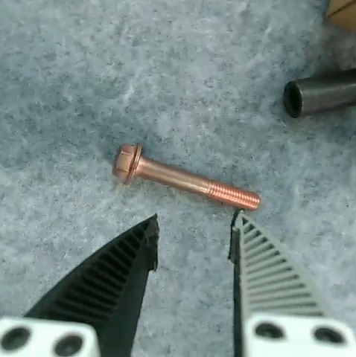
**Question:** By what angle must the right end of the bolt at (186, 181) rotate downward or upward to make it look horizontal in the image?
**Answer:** turn it 19 degrees up

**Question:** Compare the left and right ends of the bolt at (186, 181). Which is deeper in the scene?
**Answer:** right

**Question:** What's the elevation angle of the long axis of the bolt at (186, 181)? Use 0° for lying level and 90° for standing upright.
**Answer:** 2 degrees

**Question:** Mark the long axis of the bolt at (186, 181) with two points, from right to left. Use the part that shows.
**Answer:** (259, 205) and (115, 156)

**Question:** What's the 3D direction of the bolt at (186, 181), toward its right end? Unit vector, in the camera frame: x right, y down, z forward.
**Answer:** x=0.93, y=0.32, z=0.20

